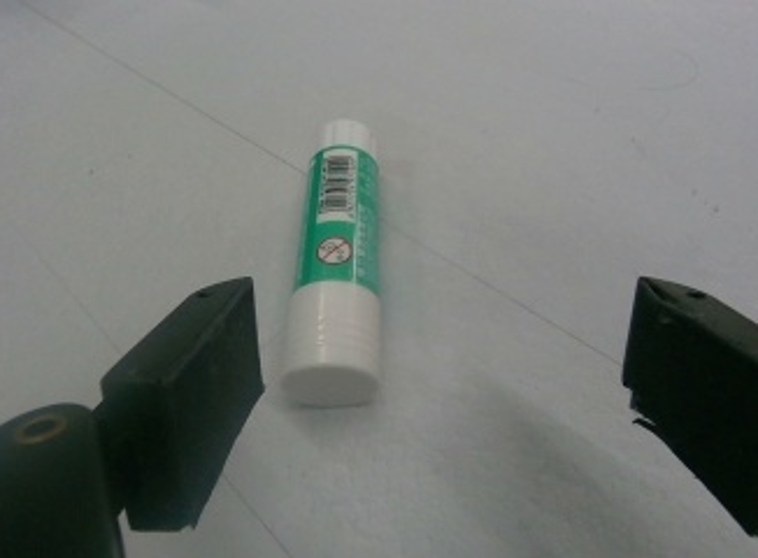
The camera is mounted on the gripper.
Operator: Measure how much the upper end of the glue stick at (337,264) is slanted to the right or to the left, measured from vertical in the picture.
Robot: 3° right
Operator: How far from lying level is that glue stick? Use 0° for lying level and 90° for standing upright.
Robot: 2°
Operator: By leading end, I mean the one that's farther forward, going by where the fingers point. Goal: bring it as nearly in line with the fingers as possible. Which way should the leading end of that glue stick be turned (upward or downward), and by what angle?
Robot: turn it 38° down
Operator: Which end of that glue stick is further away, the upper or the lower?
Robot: upper
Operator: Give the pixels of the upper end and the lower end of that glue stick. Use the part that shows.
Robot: (345,120) and (330,406)
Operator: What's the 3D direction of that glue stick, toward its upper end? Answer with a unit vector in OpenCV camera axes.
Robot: [0.00, -0.83, 0.56]
